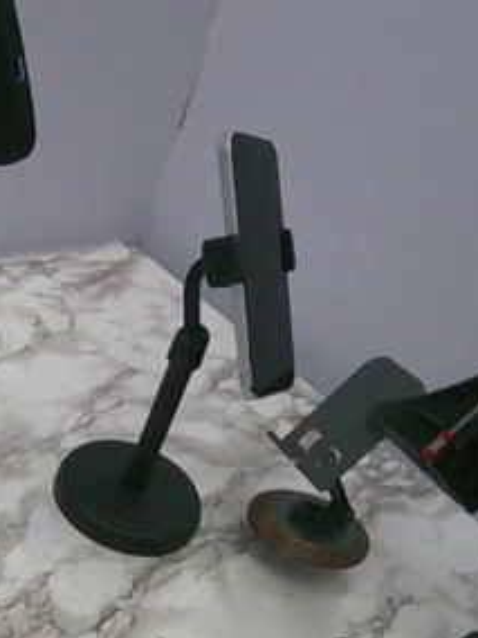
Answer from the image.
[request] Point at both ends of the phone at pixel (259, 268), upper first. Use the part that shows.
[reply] (247, 130) and (269, 396)
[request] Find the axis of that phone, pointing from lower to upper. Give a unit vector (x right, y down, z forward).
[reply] (-0.10, -0.99, 0.02)
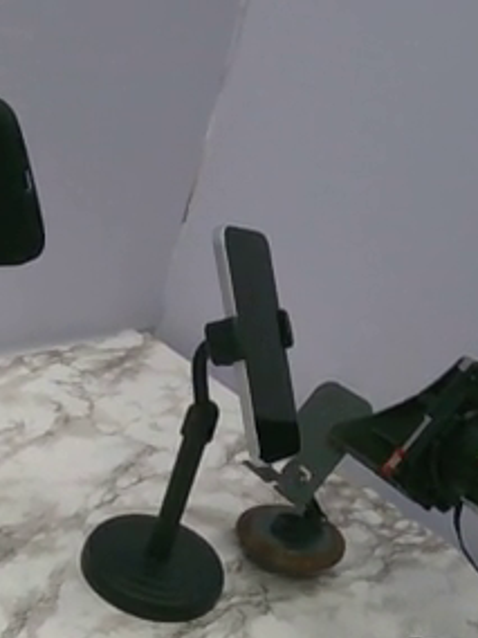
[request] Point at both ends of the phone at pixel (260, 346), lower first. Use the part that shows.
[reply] (278, 462) and (241, 224)
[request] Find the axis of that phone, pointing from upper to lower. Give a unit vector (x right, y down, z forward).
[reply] (0.16, 0.98, -0.14)
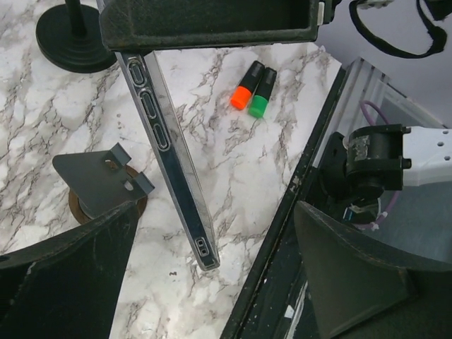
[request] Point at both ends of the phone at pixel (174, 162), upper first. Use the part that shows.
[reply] (133, 48) and (213, 268)
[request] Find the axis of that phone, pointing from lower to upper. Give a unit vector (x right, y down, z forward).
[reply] (-0.27, -0.91, -0.31)
